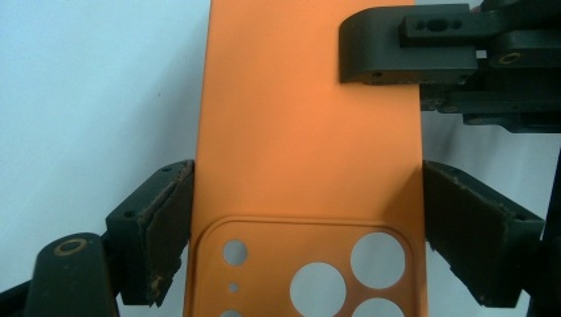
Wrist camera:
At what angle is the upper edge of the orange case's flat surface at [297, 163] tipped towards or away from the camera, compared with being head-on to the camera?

Away by 5°.

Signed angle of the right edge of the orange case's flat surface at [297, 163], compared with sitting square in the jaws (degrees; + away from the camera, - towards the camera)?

-2

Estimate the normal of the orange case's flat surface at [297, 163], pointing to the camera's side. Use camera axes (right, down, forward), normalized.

(-0.03, -0.11, -0.99)

